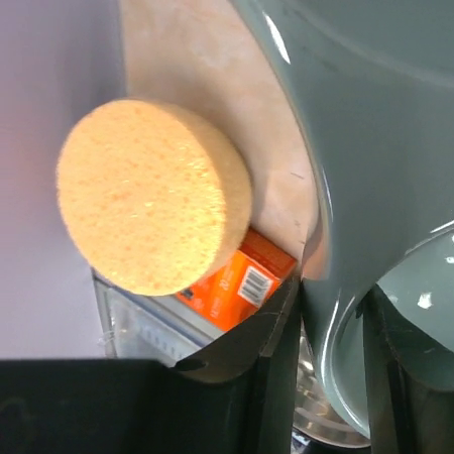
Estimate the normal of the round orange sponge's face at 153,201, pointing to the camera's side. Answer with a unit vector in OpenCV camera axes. [-0.45, 0.21, -0.87]
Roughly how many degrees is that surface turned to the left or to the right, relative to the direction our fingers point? left by 14 degrees
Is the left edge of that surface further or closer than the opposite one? further
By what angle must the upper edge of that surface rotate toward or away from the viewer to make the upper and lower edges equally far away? turn it away from the viewer by 11 degrees
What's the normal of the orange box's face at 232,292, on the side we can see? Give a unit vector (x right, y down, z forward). [-0.61, 0.51, -0.61]
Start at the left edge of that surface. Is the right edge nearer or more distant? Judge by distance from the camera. nearer
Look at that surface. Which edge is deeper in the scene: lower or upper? lower
